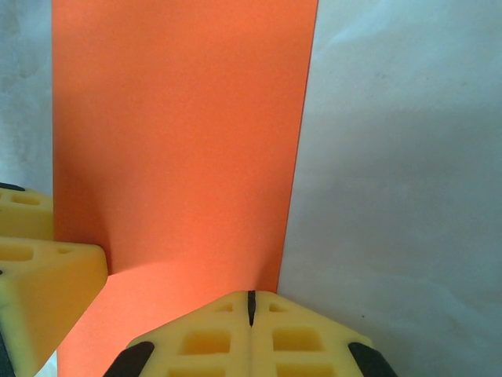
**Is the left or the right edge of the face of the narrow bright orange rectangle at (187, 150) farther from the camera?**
The left edge.

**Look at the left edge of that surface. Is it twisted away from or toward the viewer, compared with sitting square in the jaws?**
Away from the viewer.

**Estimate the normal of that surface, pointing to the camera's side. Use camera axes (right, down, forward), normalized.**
[-0.41, 0.09, -0.91]

